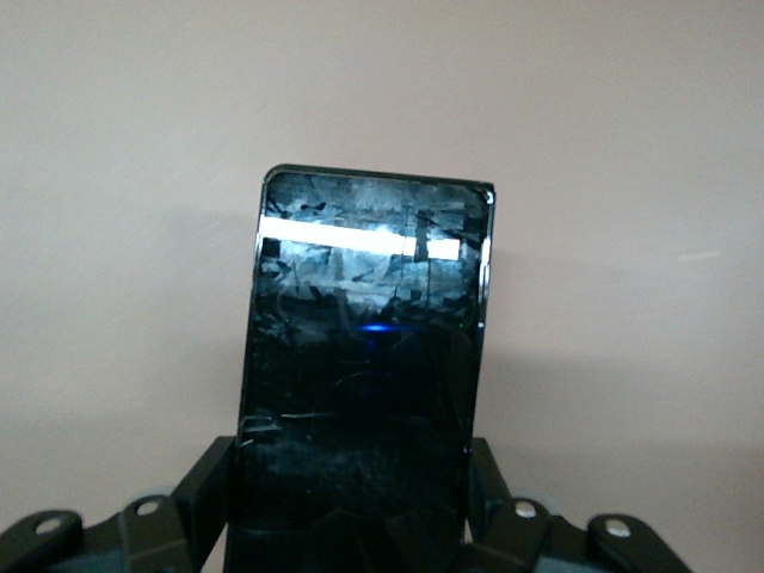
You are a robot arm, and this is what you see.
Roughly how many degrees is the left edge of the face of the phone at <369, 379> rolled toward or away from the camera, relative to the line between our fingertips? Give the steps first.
Normal (right, down, forward): [-0.03, -0.06, -1.00]
Line between the fingertips: [1.00, -0.01, 0.00]
Result: away from the camera by 1°
